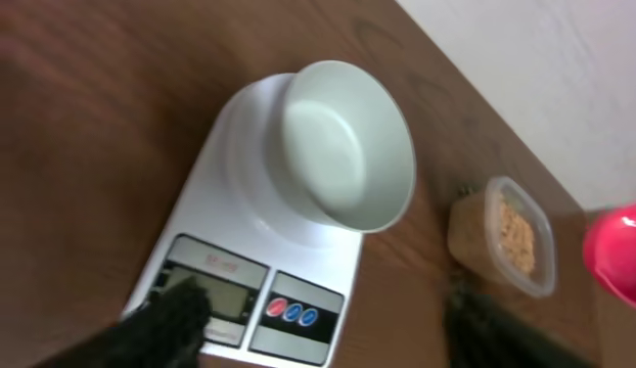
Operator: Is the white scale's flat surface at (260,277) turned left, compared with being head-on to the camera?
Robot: no
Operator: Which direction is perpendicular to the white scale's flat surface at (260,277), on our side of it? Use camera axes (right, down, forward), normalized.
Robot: x=0.56, y=-0.09, z=-0.82
